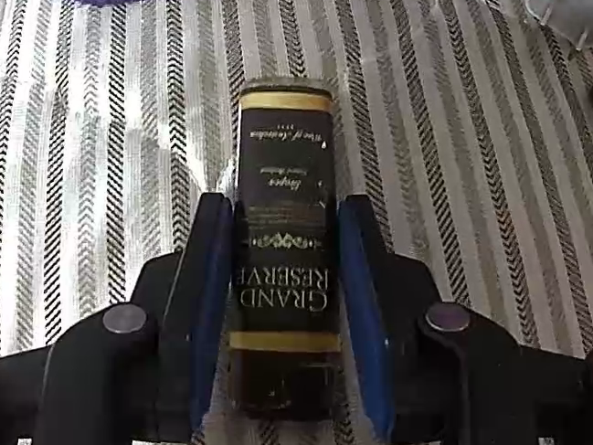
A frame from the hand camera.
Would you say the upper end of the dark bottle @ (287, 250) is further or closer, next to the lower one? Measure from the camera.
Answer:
further
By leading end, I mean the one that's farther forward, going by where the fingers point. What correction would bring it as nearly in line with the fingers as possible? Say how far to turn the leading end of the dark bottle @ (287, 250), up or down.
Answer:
turn it 45° down
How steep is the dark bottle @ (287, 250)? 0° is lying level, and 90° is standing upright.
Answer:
1°
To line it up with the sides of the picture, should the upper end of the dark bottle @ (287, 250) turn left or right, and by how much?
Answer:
turn it 1° left
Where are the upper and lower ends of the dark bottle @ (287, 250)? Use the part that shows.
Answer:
(290, 79) and (282, 420)
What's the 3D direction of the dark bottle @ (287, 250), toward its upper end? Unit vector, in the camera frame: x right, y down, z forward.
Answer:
[0.02, -0.97, 0.24]
